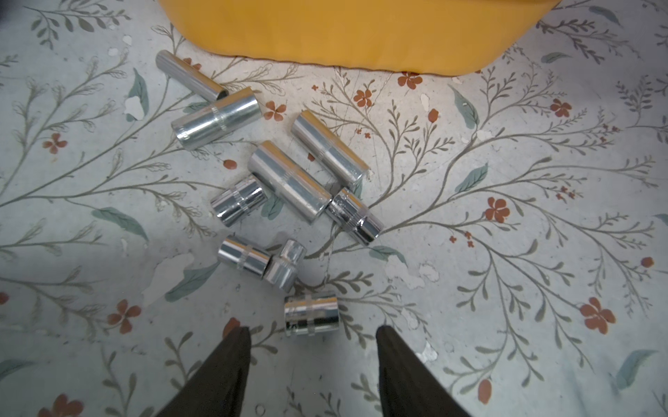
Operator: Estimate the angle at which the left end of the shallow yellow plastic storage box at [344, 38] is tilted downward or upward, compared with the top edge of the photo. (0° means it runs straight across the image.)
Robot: up by 3°
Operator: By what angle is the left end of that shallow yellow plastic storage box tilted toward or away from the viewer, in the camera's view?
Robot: toward by 2°
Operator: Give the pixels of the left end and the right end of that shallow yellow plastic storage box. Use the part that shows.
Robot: [167, 30] and [538, 47]
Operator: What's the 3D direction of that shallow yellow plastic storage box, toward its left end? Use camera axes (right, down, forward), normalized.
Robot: (-1.00, -0.07, -0.03)
